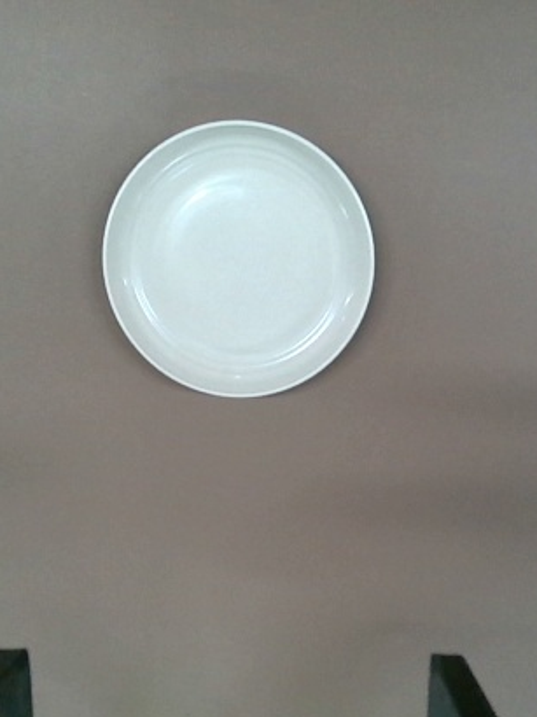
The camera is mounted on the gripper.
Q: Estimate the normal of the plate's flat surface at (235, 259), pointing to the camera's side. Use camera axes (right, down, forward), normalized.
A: [-0.01, 0.22, -0.97]
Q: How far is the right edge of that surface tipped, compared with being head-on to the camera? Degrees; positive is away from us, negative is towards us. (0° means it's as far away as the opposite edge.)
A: -3
